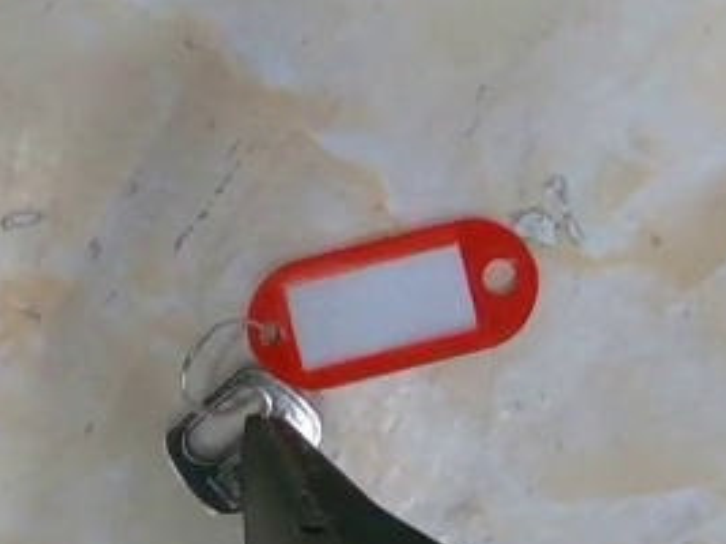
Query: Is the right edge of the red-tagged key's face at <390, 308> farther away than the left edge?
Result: yes
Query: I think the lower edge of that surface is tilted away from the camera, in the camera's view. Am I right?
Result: yes
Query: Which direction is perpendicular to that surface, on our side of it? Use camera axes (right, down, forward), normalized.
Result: [0.19, 0.11, -0.97]
